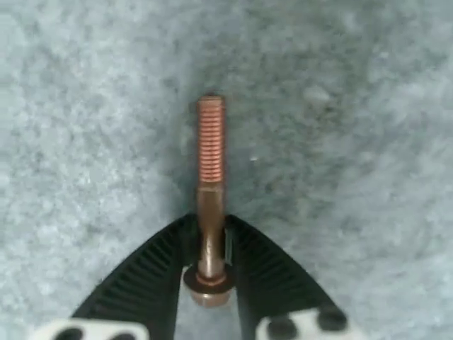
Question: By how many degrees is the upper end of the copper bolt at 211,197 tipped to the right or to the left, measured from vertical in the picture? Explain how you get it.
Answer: Ends: upper 211,95; lower 211,306
Result: 0°

